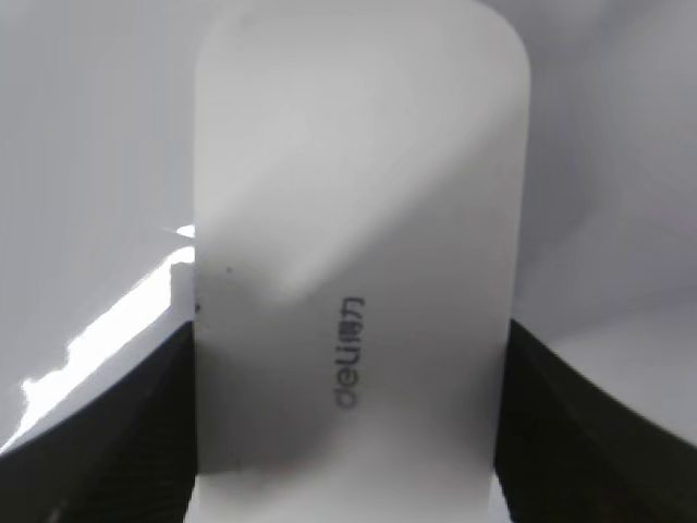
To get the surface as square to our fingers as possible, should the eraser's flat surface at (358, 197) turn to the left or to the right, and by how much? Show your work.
Normal (right, down, forward): [0.02, 0.15, -0.99]
Fingers: [-0.02, -0.45, 0.89]
Result: 0 degrees.

